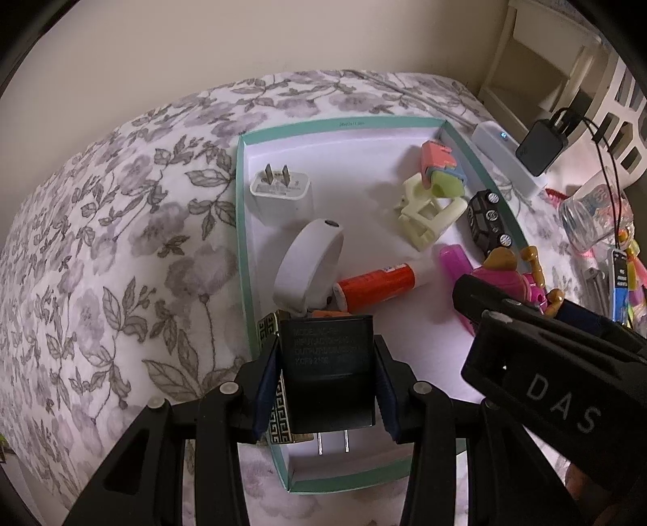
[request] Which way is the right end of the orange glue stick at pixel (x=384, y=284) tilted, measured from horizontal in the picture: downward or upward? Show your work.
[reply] Ends: right (x=433, y=267); left (x=335, y=301)
Result: Upward
